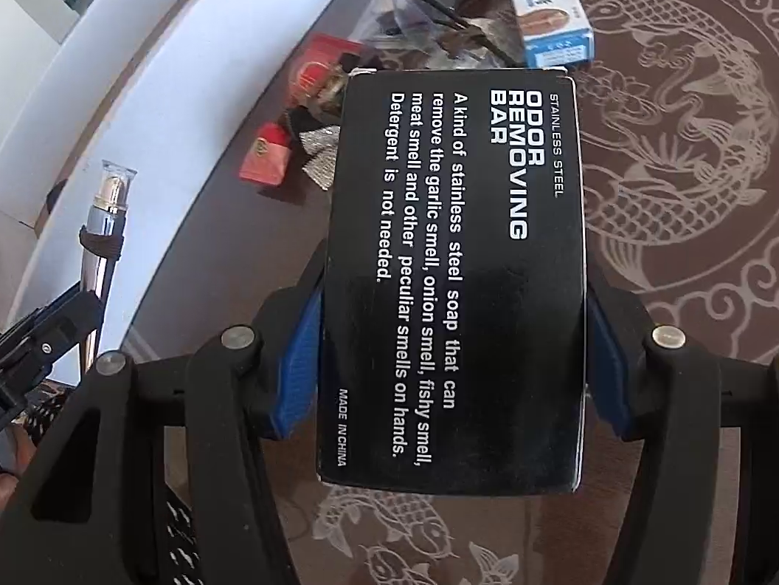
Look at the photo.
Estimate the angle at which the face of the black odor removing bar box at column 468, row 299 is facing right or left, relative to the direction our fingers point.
4 degrees left
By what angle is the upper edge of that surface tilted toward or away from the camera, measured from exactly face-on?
2 degrees away from the camera
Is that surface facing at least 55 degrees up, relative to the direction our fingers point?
no
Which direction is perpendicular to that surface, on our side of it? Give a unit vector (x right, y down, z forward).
(-0.18, -0.05, -0.98)
